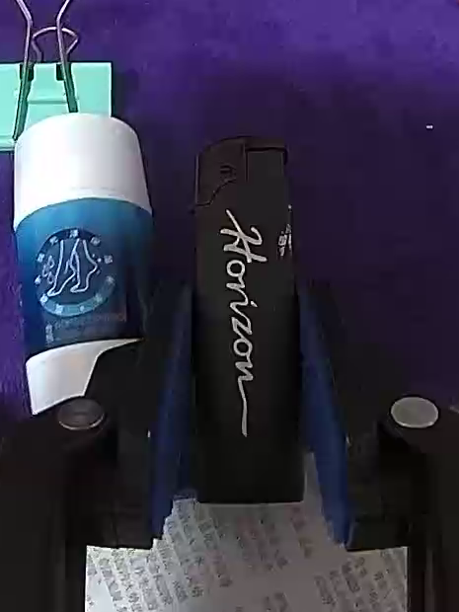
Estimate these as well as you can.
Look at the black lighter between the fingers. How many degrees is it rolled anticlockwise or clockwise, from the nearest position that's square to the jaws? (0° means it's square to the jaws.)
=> 1 degree anticlockwise.
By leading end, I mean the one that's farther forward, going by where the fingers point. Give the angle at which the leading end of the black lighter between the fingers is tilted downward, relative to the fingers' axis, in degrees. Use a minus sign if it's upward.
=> -46
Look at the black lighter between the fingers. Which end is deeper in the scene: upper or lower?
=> The upper end.
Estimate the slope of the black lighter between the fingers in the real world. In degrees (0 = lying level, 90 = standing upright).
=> 4 degrees.
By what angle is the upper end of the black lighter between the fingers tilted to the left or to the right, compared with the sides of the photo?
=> 1 degree to the left.
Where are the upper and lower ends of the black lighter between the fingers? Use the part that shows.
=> 244,137 and 250,504
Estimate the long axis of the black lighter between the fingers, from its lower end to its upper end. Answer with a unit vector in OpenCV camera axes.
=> x=0.00, y=-0.97, z=0.22
